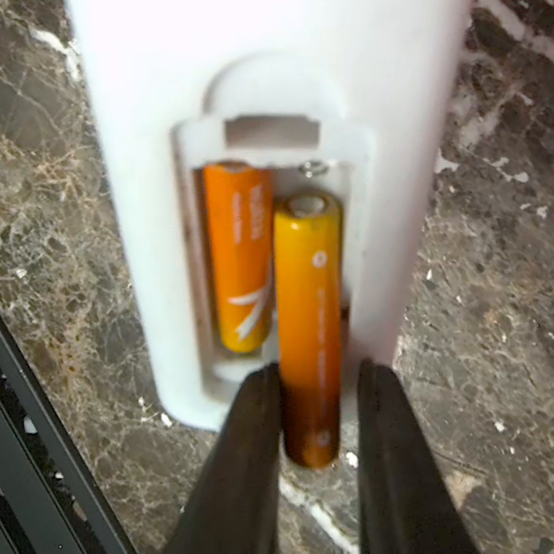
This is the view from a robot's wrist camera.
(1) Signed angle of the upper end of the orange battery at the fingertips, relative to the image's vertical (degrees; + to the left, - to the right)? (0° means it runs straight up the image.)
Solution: 1
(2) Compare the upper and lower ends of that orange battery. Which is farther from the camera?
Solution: the lower end
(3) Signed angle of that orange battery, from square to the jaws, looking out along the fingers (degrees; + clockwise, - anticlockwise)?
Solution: -1
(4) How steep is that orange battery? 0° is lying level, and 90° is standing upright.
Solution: 14 degrees
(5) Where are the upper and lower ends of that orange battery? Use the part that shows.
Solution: (306, 193) and (312, 467)
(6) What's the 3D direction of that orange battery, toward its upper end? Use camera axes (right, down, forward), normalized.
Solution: x=-0.05, y=-0.81, z=-0.58
